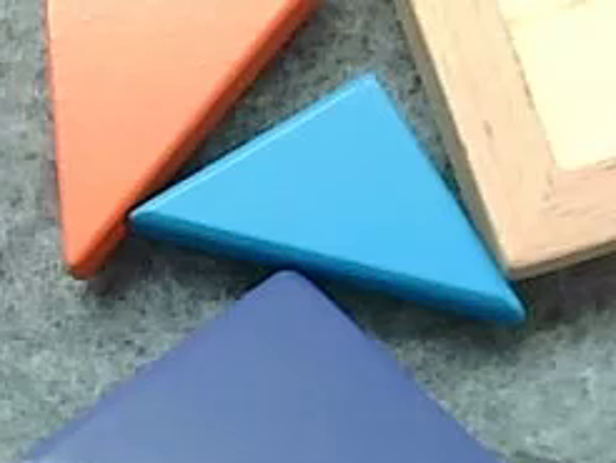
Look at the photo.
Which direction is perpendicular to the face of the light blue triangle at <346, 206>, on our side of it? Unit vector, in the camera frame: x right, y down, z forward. (0.07, -0.30, -0.95)
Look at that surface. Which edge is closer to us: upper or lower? Lower
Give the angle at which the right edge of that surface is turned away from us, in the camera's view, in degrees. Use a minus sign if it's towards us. 6
